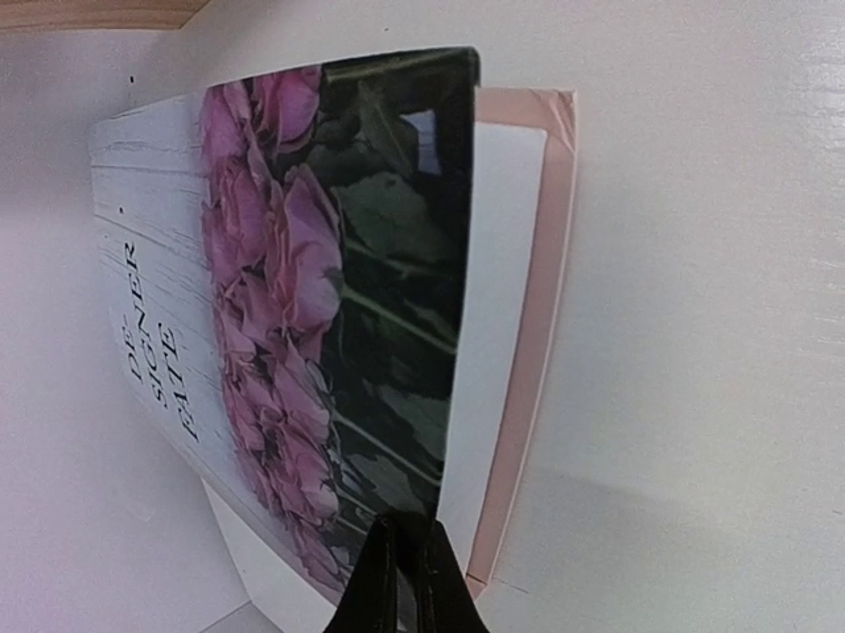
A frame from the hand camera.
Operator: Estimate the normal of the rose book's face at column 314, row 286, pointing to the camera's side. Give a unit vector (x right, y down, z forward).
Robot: [-0.61, 0.27, -0.75]
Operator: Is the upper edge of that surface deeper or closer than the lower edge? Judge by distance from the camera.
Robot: closer
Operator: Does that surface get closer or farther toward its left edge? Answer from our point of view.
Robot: farther
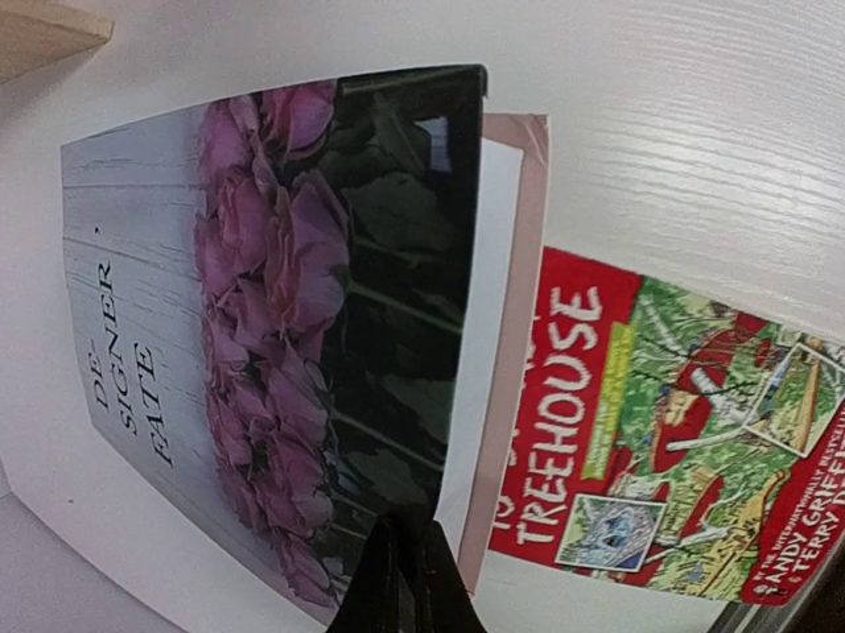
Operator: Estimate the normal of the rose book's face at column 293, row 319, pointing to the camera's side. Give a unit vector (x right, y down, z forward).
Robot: [-0.52, 0.23, -0.82]
